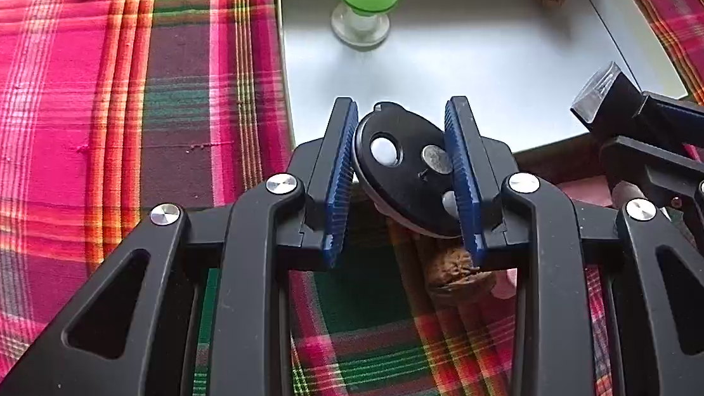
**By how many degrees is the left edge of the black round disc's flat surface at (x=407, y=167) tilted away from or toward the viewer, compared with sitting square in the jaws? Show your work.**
Normal (right, down, forward): [0.33, -0.30, -0.89]
Line between the fingertips: [0.99, 0.03, -0.10]
Result: Toward by 24°

